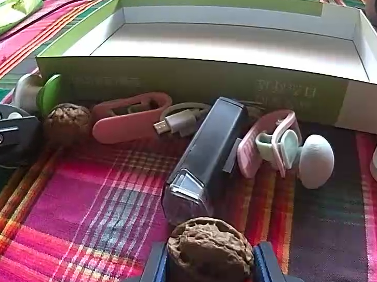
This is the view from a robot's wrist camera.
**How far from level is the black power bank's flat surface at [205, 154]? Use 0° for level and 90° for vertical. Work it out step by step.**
Normal (right, down, forward): (0.15, -0.66, -0.73)
Up: (-0.07, -0.74, -0.67)
Result: 14 degrees

